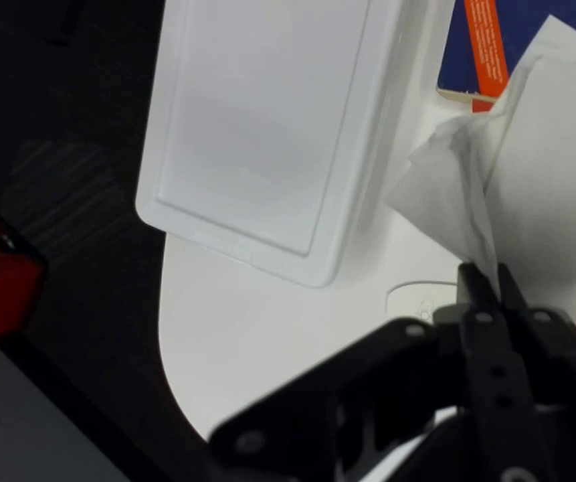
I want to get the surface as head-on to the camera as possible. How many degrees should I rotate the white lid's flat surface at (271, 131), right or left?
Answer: turn it right by 34°
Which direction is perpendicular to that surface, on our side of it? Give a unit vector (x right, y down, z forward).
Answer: x=-0.54, y=0.12, z=-0.83
